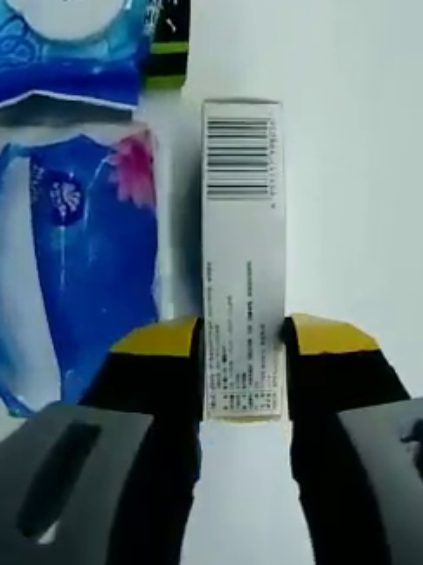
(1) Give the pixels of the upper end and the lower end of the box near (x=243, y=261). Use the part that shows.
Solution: (x=242, y=100) and (x=244, y=420)
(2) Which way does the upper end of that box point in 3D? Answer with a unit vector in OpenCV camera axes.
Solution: (0.00, -0.99, -0.15)
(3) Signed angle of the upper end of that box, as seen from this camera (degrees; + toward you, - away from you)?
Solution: 6
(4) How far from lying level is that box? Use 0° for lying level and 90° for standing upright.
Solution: 4°
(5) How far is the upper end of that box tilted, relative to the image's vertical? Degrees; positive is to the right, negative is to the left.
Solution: 0
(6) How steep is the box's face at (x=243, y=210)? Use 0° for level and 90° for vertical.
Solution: 4°
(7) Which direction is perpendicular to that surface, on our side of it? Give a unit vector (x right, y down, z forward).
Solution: (-0.03, 0.18, -0.98)
